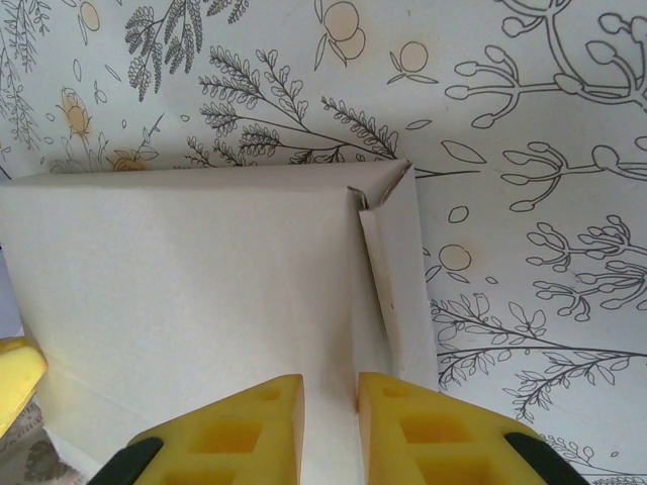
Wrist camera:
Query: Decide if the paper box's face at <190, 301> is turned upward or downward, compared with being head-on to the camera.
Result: down
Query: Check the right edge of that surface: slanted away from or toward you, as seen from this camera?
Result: toward
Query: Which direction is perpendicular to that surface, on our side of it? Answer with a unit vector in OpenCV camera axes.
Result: x=-0.52, y=0.26, z=-0.81
